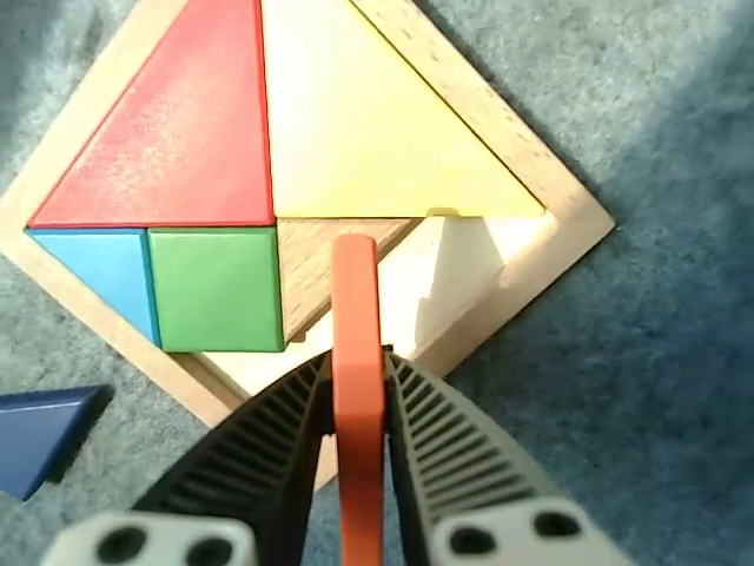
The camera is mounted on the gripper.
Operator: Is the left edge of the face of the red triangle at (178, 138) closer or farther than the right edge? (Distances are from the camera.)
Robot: farther
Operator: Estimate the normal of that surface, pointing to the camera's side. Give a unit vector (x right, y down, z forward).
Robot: x=-0.10, y=0.28, z=-0.96
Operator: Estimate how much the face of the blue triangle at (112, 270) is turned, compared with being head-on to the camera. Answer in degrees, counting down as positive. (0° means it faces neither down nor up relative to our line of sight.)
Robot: 19
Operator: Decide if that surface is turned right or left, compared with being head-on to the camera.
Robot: left
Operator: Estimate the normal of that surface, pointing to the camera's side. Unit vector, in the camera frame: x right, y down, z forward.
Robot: x=-0.10, y=0.30, z=-0.95
